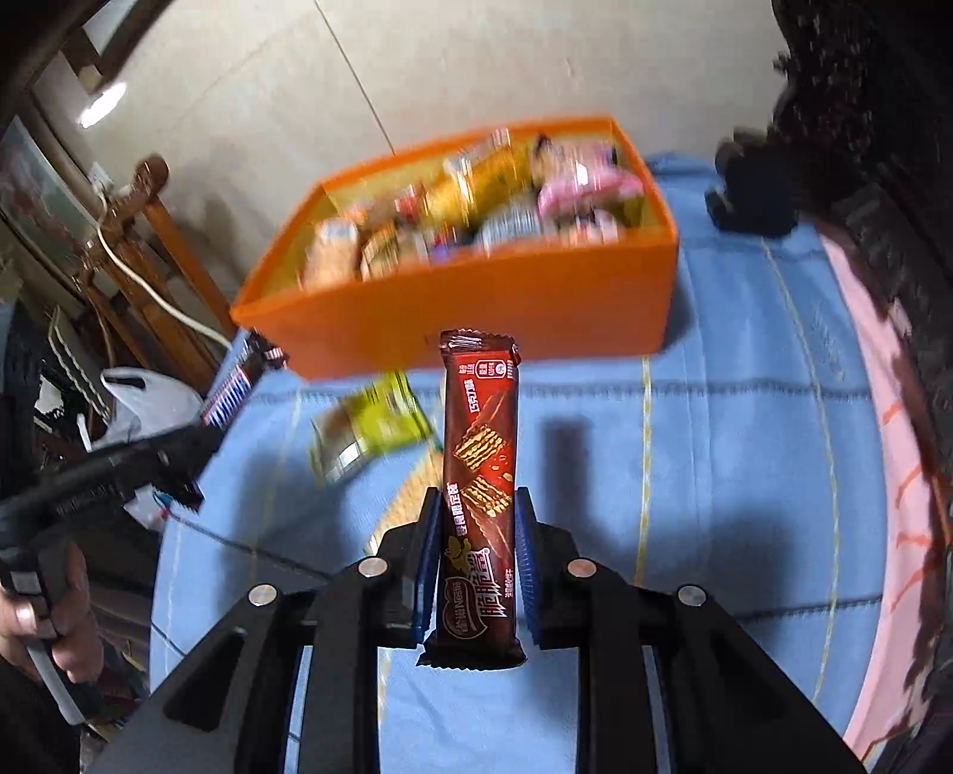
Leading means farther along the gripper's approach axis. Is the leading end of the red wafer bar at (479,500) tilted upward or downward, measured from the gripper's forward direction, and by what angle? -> 54° upward
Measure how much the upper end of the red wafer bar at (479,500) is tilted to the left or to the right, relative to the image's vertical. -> 2° to the right
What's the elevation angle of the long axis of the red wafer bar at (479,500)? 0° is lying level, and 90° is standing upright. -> 7°
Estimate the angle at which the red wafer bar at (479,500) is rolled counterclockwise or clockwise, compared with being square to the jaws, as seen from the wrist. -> 2° clockwise
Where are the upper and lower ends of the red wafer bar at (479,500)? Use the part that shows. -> (483,330) and (474,668)
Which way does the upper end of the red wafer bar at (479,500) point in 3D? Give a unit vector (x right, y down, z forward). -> [0.03, -0.92, 0.40]
